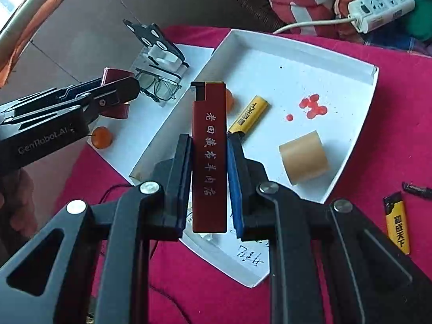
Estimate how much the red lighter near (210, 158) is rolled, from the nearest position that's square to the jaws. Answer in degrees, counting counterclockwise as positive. -1
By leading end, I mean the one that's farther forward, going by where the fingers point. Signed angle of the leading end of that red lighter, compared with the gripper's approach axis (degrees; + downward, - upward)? -52
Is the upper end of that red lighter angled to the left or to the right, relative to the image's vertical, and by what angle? To the right by 1°.
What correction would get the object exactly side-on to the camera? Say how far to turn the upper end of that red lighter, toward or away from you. Turn it toward me by 5°.
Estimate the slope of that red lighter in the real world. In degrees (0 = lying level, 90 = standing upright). 11°.
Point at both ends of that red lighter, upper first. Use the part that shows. (211, 82) and (209, 233)
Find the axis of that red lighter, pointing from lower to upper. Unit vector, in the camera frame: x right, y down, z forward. x=0.01, y=-1.00, z=0.06
